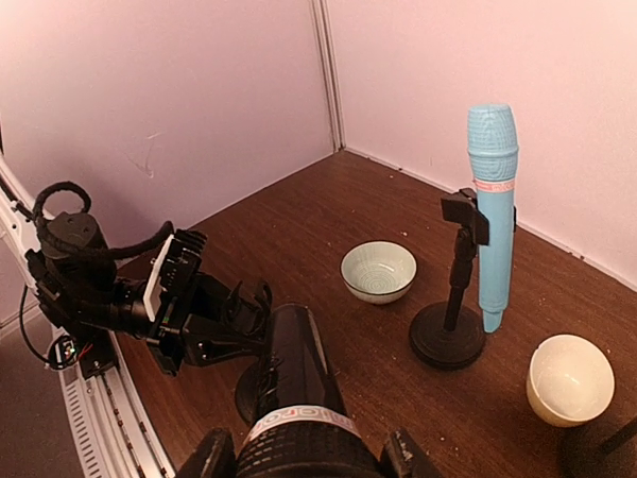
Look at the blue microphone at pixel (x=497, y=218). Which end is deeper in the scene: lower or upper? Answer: lower
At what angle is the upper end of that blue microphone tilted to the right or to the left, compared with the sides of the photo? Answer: 0°
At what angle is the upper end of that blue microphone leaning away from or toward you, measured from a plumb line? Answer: 6° away
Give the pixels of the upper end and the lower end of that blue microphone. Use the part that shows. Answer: (x=490, y=104) and (x=491, y=332)
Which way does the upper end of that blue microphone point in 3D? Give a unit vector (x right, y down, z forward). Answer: x=-0.23, y=-0.86, z=-0.46
